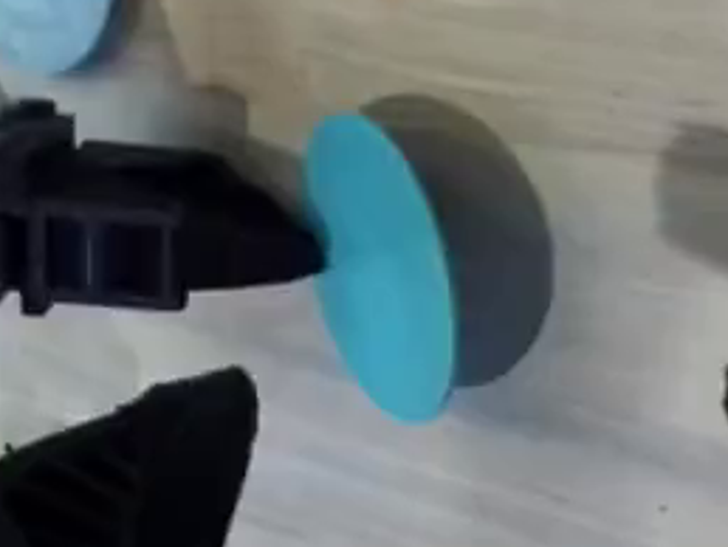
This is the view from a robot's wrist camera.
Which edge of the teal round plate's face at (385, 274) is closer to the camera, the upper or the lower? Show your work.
Normal (right, down, forward): [-0.90, 0.22, -0.39]
Result: Upper

